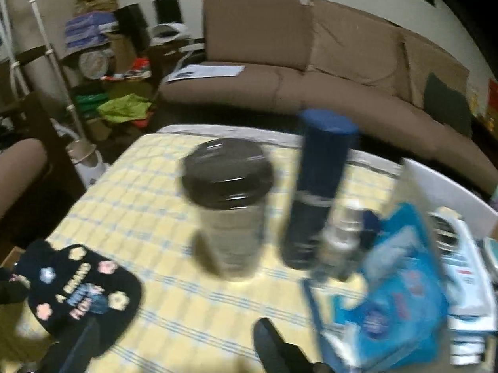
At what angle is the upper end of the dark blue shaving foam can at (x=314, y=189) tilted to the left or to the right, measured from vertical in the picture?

16° right

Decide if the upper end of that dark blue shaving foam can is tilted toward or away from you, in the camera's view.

toward

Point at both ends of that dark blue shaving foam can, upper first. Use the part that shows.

(x=332, y=111) and (x=288, y=266)

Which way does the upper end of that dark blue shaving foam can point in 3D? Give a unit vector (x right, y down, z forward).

x=0.08, y=-0.80, z=-0.59

